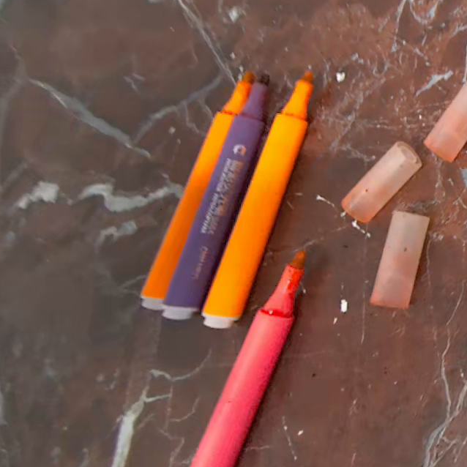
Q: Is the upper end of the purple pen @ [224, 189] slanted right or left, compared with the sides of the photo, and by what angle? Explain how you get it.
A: Ends: upper [265, 76]; lower [178, 319]
Result: 20° right
